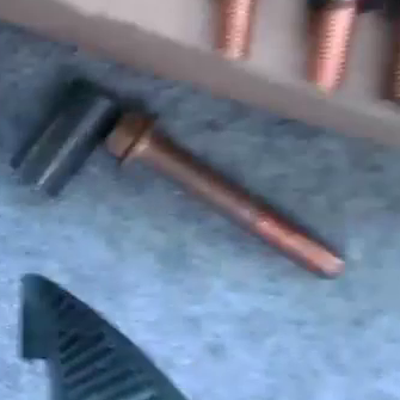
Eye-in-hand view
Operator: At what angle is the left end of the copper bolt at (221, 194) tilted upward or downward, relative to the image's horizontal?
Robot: Up by 34 deg.
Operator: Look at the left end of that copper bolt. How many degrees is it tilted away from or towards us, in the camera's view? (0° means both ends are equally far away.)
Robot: Towards by 7 deg.
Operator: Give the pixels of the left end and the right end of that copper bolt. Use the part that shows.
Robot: (116, 124) and (340, 273)
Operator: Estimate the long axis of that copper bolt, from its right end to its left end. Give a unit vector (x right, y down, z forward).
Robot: (-0.81, -0.57, -0.09)
